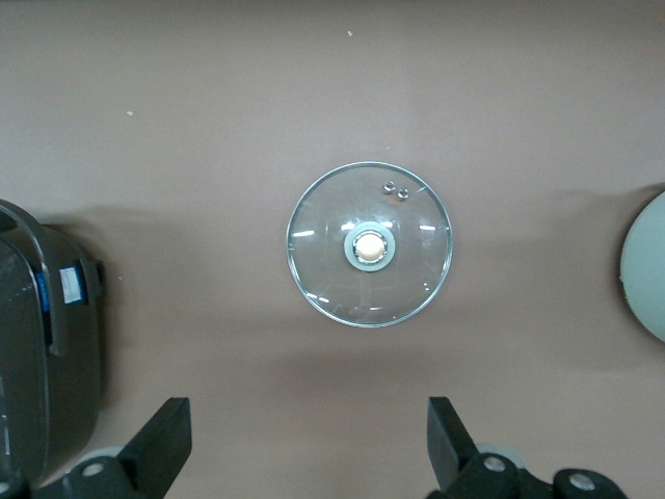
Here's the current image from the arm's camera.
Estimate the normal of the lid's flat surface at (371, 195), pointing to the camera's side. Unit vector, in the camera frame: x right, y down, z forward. [-0.04, 0.07, -1.00]
